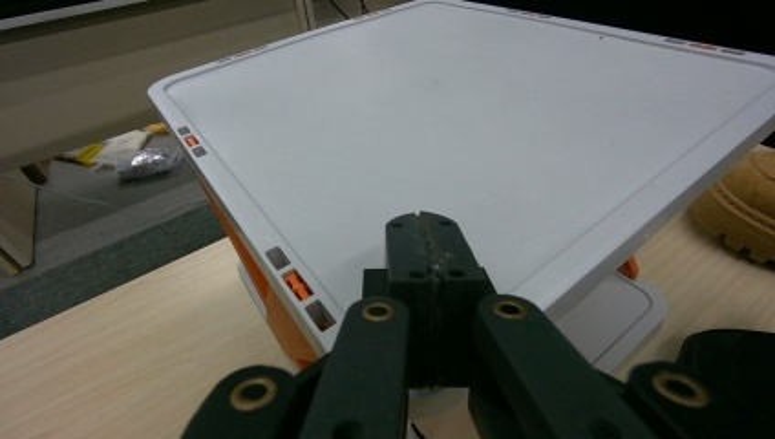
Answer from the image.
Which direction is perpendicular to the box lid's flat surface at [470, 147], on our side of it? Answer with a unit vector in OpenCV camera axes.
(-0.09, -0.74, -0.67)
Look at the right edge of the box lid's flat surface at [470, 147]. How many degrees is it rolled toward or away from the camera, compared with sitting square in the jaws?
5° toward the camera
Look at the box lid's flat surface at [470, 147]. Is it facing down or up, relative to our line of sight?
up
